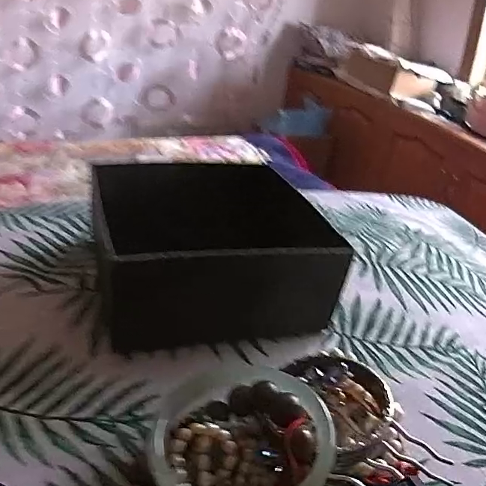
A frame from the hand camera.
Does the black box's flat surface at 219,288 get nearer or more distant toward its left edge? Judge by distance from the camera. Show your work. Normal (right, down, forward): [0.30, 0.50, -0.81]
Result: nearer
